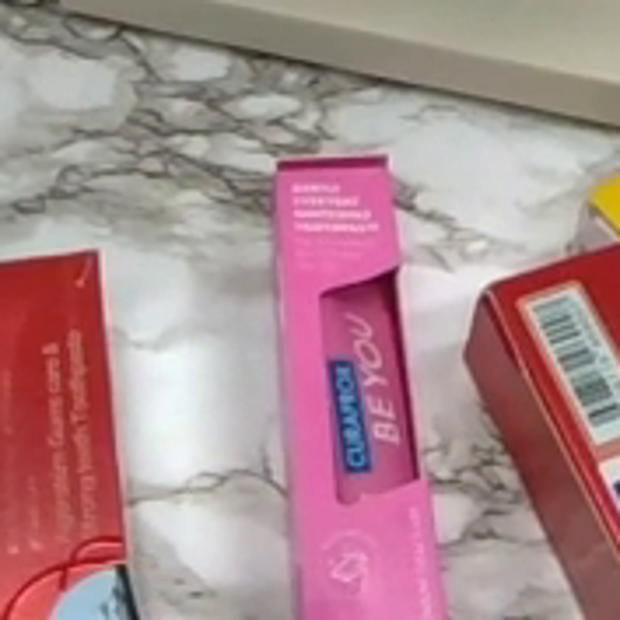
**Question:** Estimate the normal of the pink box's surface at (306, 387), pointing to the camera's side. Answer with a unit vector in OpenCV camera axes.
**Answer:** x=0.10, y=-0.49, z=-0.86

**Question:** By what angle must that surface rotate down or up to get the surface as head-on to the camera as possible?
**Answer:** Turn it 27 deg down

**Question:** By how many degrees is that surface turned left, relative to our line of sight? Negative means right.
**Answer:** -7

